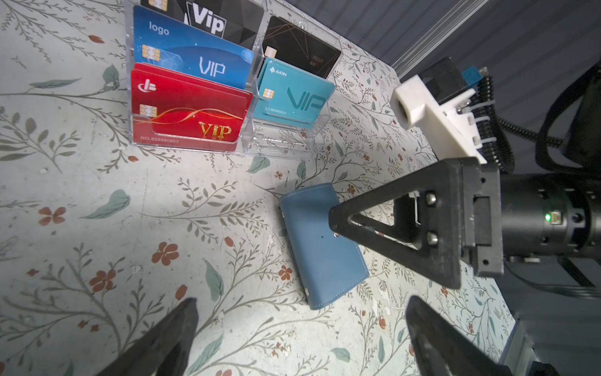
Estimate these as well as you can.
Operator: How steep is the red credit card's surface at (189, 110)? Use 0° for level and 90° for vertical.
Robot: 63 degrees
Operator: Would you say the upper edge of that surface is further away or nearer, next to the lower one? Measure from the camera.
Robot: nearer
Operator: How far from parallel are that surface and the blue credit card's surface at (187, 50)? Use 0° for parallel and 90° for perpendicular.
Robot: 8 degrees
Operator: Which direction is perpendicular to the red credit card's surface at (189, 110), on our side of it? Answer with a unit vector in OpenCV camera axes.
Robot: x=0.48, y=0.64, z=-0.60
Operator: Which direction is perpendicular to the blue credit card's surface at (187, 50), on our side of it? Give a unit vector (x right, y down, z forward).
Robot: x=0.42, y=0.74, z=-0.53
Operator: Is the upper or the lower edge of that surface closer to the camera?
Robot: the upper edge
